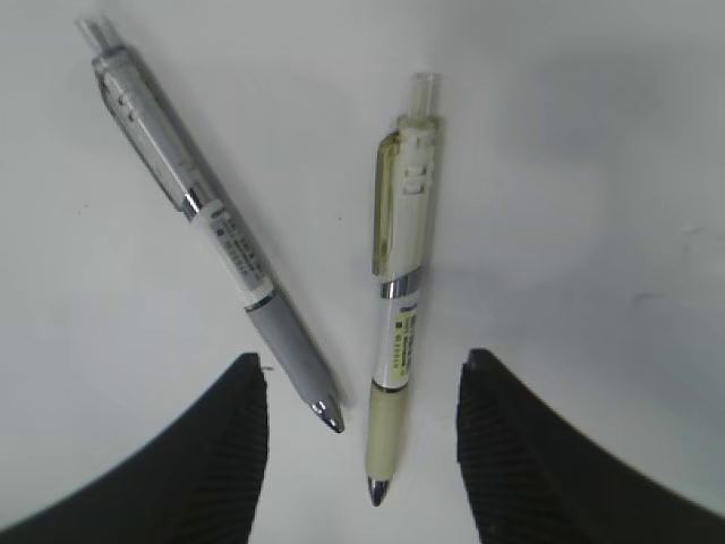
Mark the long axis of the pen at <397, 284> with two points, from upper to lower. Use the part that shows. <411, 72> and <382, 506>
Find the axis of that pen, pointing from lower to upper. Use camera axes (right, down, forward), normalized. x=0.03, y=-0.90, z=-0.42
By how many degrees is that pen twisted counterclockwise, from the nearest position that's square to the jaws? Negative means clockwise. -2
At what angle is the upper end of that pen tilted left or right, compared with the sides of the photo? 4° right
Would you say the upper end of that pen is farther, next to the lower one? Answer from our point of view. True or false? False
